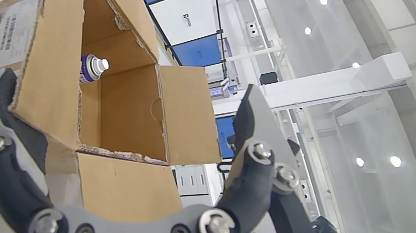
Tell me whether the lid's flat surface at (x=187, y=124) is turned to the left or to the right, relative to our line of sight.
to the right
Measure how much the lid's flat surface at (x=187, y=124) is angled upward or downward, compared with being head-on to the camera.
16 deg upward
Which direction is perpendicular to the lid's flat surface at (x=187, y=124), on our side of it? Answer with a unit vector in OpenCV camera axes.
x=0.50, y=-0.28, z=-0.82
